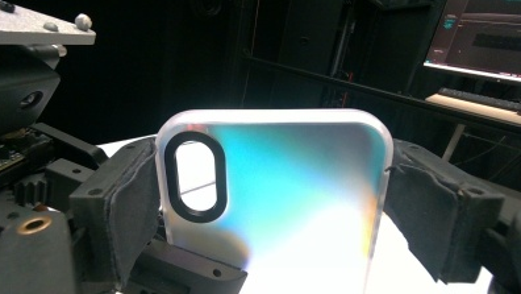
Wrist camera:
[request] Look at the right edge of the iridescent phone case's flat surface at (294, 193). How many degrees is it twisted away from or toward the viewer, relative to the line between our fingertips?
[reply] 3° toward
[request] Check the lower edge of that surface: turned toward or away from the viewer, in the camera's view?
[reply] Away
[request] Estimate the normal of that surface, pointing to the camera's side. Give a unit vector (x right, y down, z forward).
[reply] (0.02, 0.33, -0.94)
